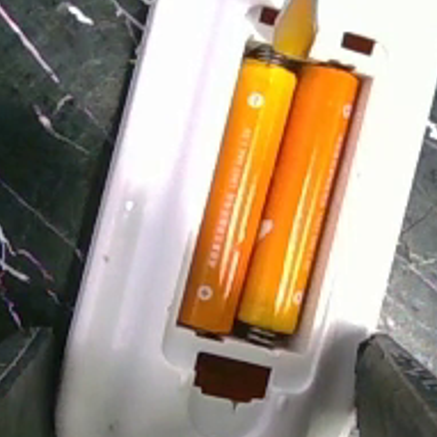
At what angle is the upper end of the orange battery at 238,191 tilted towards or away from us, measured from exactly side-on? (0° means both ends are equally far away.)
2 degrees away

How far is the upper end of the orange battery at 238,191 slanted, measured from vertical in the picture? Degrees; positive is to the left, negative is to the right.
-15

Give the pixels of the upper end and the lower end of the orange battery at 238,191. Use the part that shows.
277,50 and 200,331

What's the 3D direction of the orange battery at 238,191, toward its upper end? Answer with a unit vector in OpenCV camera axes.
x=0.27, y=-0.96, z=0.01

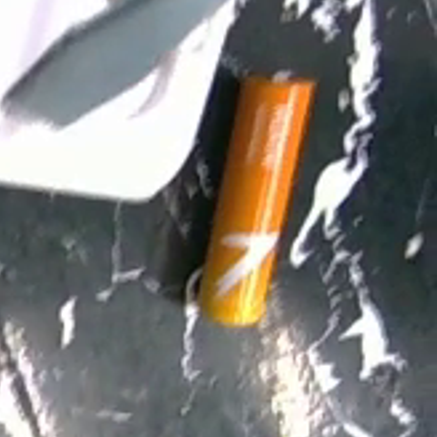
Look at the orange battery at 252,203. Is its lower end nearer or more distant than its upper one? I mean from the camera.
more distant

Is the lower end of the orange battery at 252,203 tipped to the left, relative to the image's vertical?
yes

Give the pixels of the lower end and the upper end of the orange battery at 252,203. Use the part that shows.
225,323 and 279,78

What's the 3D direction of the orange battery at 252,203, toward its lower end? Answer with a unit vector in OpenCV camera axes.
x=-0.17, y=0.97, z=0.17

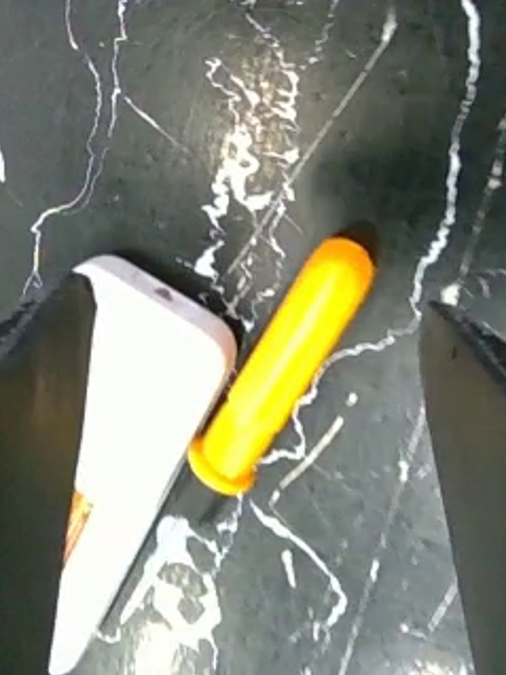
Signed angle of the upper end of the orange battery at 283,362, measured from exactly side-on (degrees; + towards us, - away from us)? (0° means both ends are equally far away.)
26

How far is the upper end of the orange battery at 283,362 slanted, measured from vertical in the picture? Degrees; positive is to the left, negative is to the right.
-32

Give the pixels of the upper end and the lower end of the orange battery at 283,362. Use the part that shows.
358,244 and 205,485

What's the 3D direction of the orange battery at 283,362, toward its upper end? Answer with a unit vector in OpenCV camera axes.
x=0.48, y=-0.77, z=-0.42

